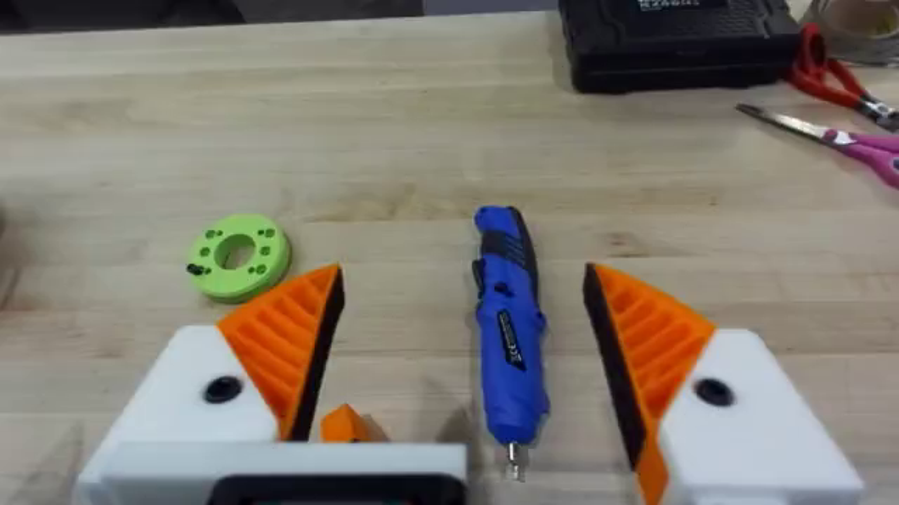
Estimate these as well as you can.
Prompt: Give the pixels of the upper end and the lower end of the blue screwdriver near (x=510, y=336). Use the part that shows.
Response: (x=502, y=205) and (x=519, y=480)

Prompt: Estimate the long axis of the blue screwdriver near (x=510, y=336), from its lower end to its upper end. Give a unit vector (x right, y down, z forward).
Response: (0.00, -0.86, 0.51)

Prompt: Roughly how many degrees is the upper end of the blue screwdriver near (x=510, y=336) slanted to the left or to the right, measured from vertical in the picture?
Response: 3 deg to the left

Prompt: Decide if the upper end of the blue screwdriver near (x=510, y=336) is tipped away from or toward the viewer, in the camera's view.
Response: Away from the viewer

